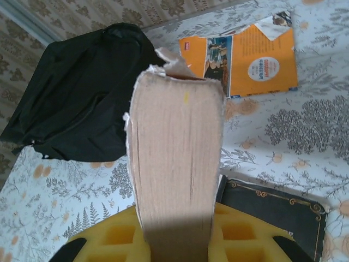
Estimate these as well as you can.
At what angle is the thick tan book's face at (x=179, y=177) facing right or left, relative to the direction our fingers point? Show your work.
Normal (right, down, forward): x=0.00, y=0.32, z=-0.95
Fingers: x=0.00, y=-0.42, z=0.91
Result: 0 deg
